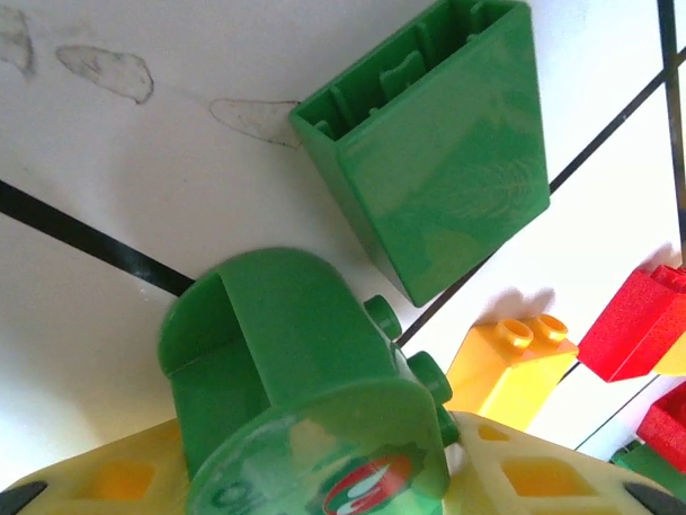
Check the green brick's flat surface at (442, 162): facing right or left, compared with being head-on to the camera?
Right

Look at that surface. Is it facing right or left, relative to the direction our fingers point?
Right

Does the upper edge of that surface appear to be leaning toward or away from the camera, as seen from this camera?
Toward the camera

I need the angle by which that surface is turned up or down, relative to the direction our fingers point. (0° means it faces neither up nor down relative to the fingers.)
Down by 9°

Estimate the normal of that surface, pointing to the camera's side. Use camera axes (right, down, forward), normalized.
(0.45, 0.50, -0.74)

